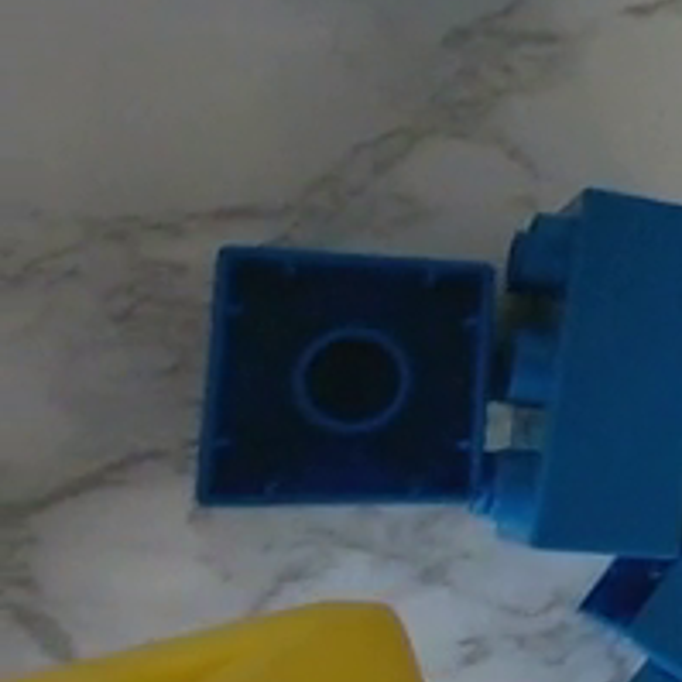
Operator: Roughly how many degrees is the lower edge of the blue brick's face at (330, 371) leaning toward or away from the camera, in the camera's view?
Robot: 3 deg toward
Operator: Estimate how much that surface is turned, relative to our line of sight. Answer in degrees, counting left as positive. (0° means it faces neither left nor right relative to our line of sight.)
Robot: -1
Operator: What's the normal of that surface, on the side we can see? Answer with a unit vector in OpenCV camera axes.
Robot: x=0.02, y=-0.07, z=-1.00
